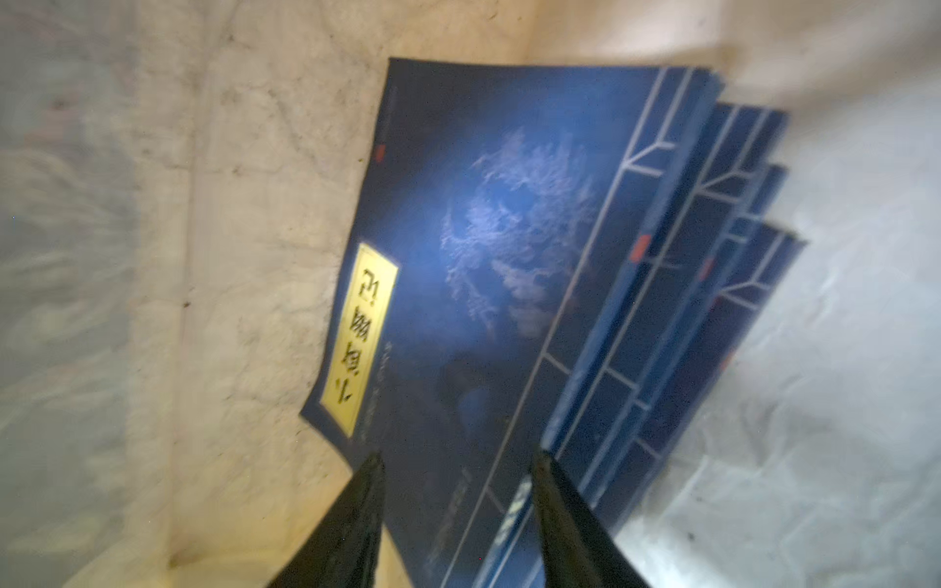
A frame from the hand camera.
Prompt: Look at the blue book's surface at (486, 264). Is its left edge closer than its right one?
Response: No

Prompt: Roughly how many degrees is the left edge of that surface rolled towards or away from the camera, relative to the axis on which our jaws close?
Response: 40 degrees away from the camera

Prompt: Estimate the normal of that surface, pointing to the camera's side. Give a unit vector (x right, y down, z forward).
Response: x=-0.63, y=0.02, z=-0.78

